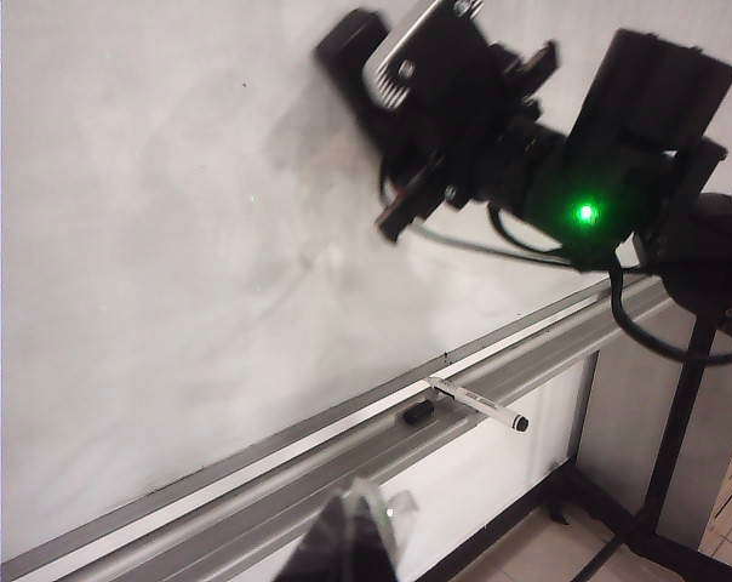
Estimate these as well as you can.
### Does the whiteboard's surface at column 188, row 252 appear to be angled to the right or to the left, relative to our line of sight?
to the right

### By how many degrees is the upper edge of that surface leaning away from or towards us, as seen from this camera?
21 degrees towards us

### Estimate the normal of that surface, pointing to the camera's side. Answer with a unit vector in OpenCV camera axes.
[0.63, 0.38, -0.68]

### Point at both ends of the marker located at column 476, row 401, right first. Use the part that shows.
column 528, row 427 and column 426, row 377

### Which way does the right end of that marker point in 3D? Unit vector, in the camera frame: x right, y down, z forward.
[0.67, 0.26, -0.69]

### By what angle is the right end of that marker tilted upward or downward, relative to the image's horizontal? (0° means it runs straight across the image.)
26 degrees downward

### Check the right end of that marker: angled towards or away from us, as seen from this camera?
towards us

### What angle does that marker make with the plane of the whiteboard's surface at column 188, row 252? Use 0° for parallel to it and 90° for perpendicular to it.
83 degrees

